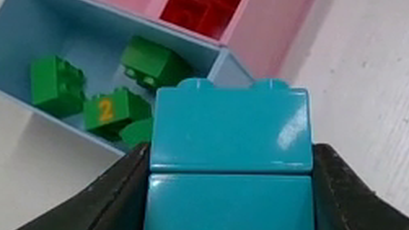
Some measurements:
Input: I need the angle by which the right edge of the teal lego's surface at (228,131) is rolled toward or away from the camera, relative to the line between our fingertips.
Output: 0°.
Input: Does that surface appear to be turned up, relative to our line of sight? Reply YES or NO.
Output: YES
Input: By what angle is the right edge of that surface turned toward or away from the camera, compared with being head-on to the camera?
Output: Toward by 3°.
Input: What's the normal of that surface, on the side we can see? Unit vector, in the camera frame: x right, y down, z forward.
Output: (-0.08, -0.48, -0.87)
